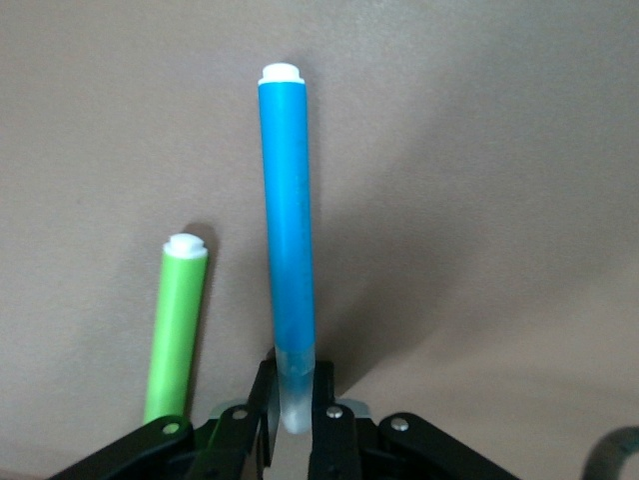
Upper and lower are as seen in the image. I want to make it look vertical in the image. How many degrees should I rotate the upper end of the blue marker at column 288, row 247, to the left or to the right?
turn it 3° right

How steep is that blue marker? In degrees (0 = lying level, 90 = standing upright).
2°

